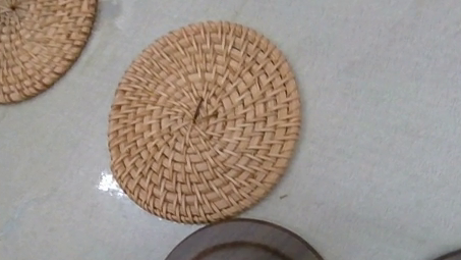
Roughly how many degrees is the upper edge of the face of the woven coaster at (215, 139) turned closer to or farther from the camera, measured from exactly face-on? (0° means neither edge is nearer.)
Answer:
18 degrees farther.
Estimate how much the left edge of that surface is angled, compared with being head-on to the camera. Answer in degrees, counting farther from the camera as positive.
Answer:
14
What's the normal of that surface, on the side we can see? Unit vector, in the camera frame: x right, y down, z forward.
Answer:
(-0.19, -0.32, -0.93)
